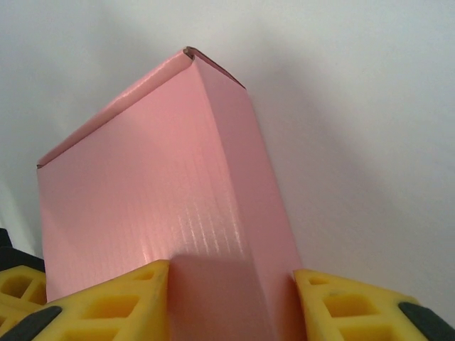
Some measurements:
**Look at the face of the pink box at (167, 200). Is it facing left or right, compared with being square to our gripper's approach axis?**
Left

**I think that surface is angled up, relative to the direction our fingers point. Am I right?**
Yes

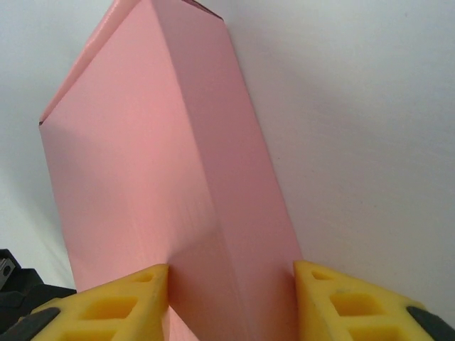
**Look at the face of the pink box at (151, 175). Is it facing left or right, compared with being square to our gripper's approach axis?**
Left

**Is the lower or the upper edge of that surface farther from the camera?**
The lower edge

